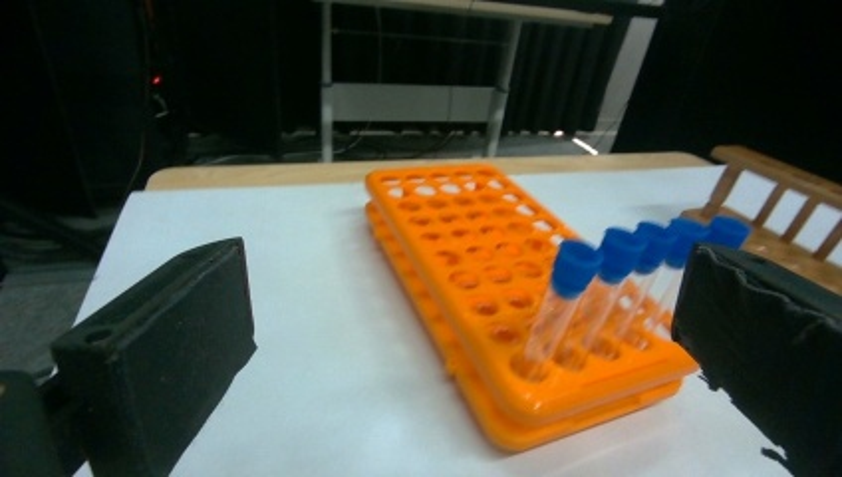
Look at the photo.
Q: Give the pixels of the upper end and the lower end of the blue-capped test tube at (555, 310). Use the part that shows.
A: (584, 243) and (526, 378)
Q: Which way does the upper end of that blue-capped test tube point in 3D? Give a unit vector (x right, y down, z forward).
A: x=0.08, y=-0.76, z=-0.65
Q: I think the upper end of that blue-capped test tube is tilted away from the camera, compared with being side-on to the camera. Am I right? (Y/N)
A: N
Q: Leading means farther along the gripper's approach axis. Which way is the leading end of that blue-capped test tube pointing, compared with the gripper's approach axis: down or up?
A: down
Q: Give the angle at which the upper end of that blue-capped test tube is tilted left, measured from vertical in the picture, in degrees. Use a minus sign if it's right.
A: -23
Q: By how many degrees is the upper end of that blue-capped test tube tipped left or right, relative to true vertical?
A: 2 deg right
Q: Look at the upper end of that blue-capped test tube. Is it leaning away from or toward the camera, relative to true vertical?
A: toward
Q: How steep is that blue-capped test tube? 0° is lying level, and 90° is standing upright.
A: 82 deg
